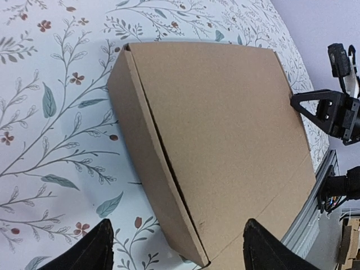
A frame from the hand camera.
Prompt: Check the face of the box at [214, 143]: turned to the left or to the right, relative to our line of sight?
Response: To the right.

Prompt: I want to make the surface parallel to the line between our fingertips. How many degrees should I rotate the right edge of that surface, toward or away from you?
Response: Turn it 31° toward me.

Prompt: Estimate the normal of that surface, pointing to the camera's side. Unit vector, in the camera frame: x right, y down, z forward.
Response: [0.52, -0.20, -0.83]

